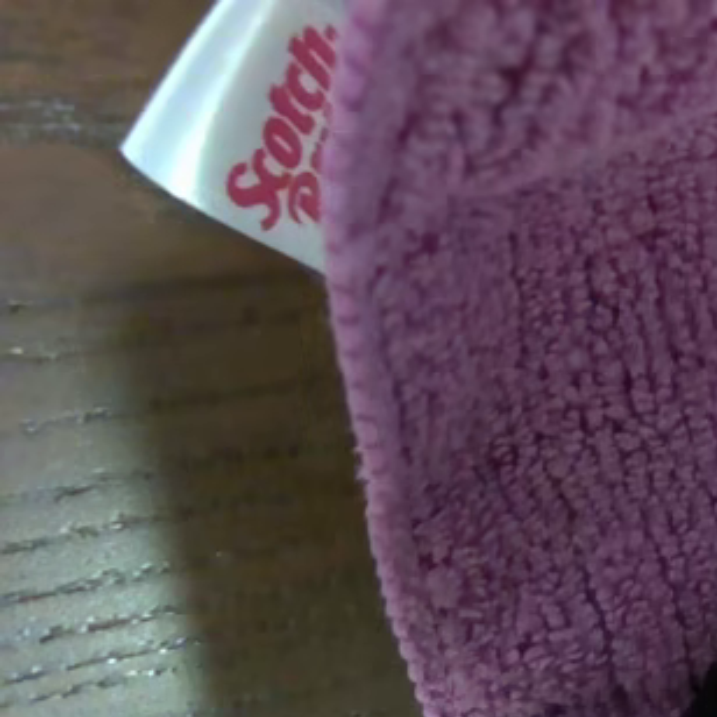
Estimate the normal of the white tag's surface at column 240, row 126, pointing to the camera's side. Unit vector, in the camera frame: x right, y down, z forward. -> (-0.17, 0.18, -0.97)
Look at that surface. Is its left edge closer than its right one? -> No
